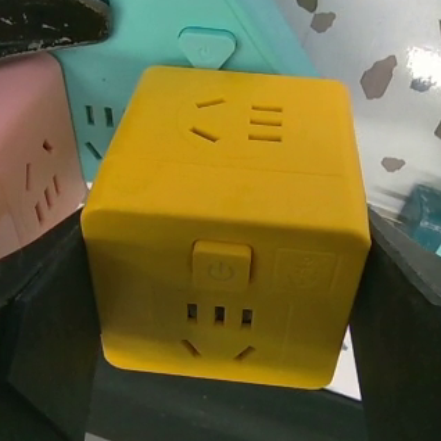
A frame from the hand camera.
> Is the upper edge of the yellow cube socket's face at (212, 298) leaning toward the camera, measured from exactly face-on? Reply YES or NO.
YES
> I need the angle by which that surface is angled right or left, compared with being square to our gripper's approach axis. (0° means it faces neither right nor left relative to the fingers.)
Left by 5 degrees
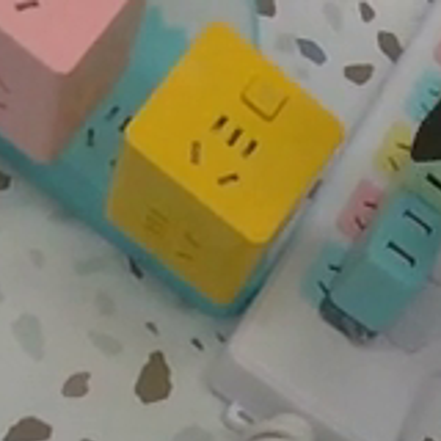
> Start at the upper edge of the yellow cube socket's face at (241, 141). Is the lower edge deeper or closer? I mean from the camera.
Closer
